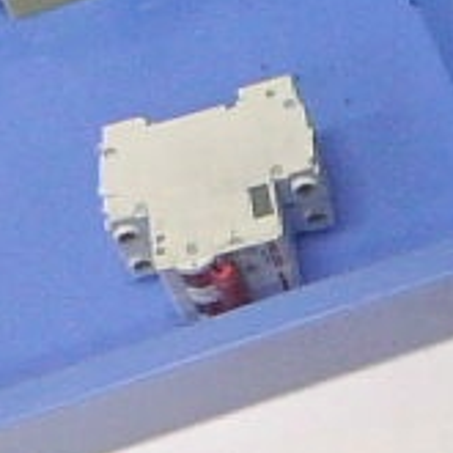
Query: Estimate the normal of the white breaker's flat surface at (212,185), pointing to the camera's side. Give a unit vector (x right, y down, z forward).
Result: [-0.24, -0.53, -0.81]
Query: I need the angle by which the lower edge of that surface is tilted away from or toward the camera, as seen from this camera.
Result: toward by 35 degrees
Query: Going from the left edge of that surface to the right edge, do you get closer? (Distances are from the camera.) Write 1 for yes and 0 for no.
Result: 1
